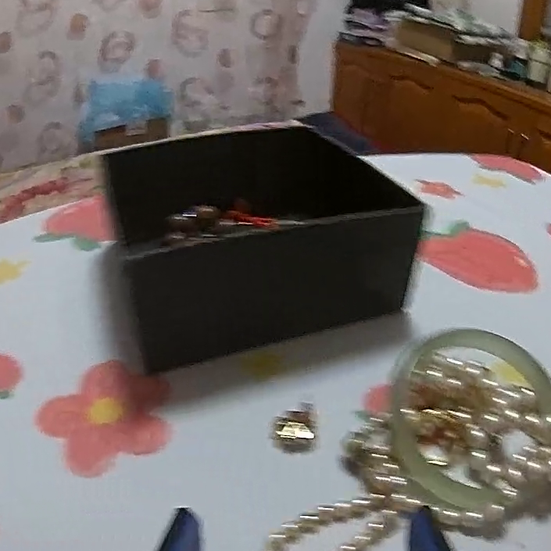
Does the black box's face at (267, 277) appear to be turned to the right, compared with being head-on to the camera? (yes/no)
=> yes
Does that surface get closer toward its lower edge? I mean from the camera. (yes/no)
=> no
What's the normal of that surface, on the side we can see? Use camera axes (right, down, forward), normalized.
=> x=0.37, y=0.53, z=-0.76
